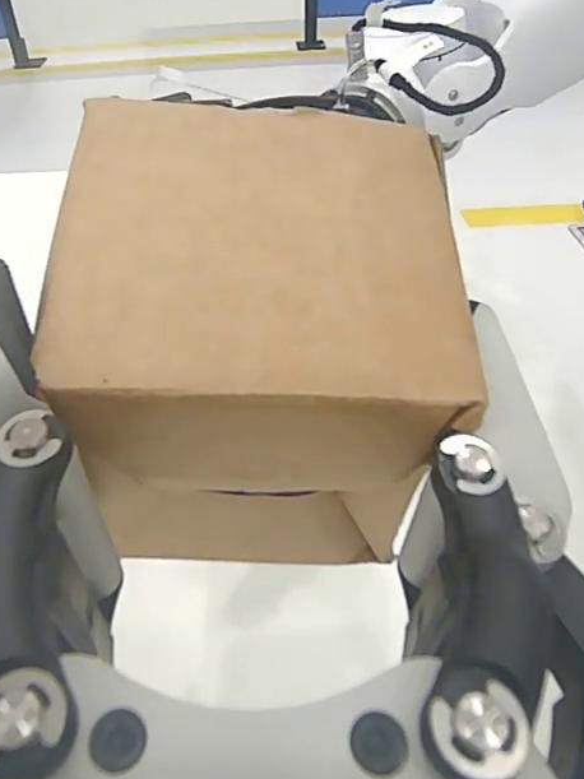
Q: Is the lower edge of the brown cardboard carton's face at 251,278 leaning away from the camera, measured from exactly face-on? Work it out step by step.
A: Normal (right, down, forward): [0.09, -0.47, -0.88]
Result: No.
